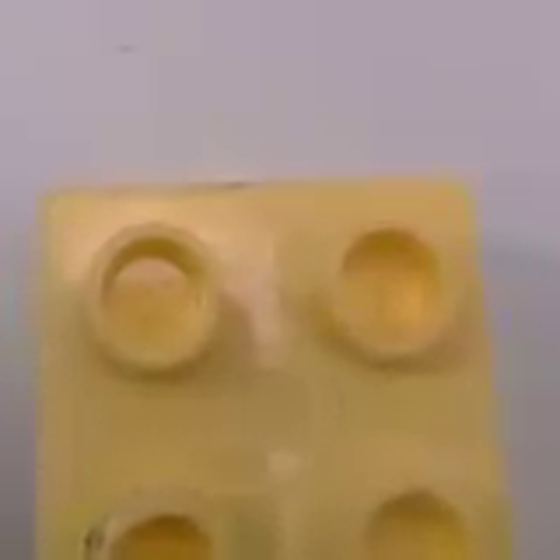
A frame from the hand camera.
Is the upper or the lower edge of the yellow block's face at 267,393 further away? The upper edge.
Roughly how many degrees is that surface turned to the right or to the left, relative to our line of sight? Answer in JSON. {"direction": "right", "degrees": 9}
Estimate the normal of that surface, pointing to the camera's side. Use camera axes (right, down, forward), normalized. (0.16, -0.21, -0.96)
